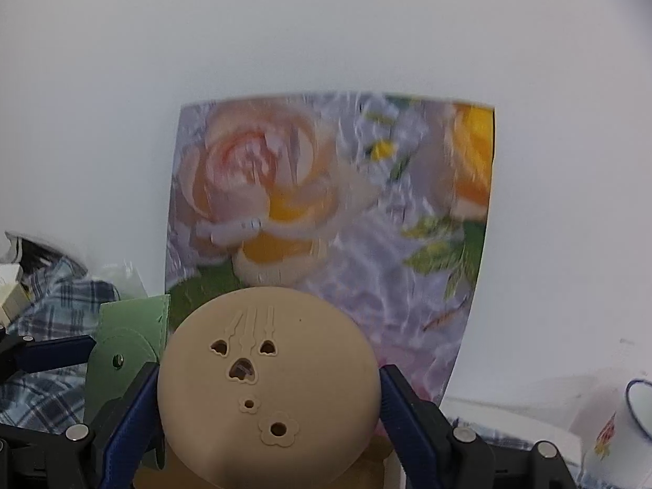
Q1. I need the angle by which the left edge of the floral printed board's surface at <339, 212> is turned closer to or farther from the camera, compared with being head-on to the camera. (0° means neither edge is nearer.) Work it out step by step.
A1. Normal (right, down, forward): [-0.30, 0.05, -0.95]
Result: Farther from the camera by 15 degrees

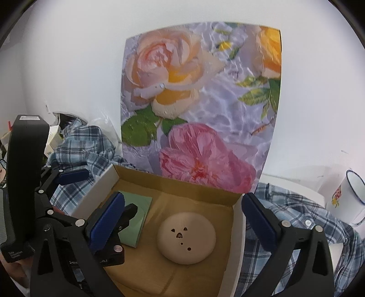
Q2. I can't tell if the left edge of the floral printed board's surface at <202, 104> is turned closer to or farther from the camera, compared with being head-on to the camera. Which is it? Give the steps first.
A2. Normal (right, down, forward): [-0.42, 0.29, -0.86]
Result: Farther from the camera

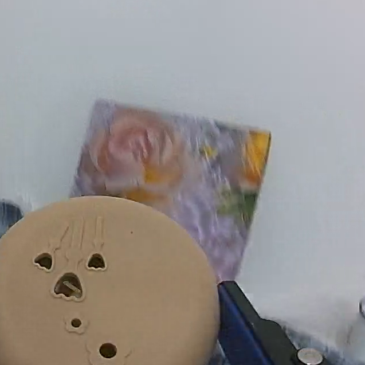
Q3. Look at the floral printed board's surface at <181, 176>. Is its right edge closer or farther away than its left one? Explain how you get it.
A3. Normal (right, down, forward): [-0.20, -0.10, -0.97]
Result: Closer

